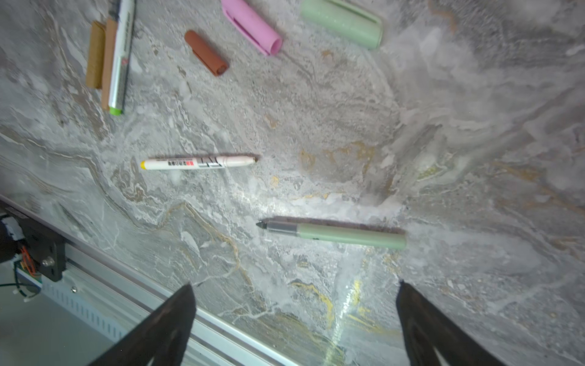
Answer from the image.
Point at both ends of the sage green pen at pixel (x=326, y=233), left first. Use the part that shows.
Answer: (x=256, y=223) and (x=405, y=243)
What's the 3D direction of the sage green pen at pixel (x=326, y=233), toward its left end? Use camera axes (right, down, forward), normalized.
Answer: [-0.96, -0.06, 0.27]
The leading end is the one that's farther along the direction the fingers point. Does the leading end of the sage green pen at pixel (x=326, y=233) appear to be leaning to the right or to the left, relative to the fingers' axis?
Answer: Left
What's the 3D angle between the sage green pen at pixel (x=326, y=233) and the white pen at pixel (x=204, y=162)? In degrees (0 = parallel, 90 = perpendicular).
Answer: 4°
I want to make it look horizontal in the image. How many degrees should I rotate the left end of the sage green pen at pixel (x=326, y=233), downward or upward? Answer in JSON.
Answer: {"turn": "down", "degrees": 8}
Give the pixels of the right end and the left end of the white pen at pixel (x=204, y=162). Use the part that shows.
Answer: (x=256, y=160) and (x=140, y=165)
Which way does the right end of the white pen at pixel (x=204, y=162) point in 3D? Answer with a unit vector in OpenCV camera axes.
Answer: [0.96, -0.01, -0.27]
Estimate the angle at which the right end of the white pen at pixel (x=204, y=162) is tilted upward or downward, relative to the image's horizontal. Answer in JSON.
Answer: {"direction": "up", "degrees": 3}
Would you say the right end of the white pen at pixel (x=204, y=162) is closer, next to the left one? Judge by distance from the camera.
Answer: Yep
